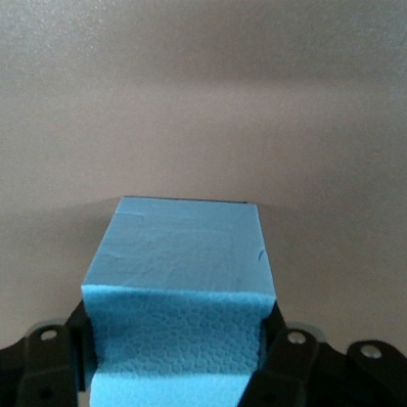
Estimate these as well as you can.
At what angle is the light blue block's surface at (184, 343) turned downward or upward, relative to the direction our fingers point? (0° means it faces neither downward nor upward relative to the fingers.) 14 degrees downward
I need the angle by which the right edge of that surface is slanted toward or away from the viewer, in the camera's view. 2 degrees toward the viewer
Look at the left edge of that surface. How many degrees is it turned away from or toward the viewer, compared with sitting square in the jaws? 1 degree toward the viewer
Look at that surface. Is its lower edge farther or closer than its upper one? Farther
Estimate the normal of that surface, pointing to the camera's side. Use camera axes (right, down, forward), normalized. [0.01, 0.41, -0.91]
